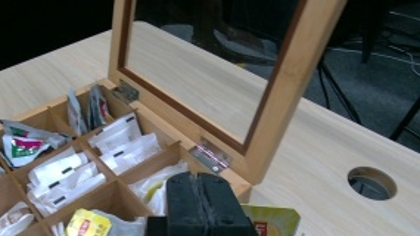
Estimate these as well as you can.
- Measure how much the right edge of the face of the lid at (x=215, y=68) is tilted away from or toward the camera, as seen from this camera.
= Toward by 40°.
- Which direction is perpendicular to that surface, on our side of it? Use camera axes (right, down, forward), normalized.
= [-0.66, 0.13, -0.75]
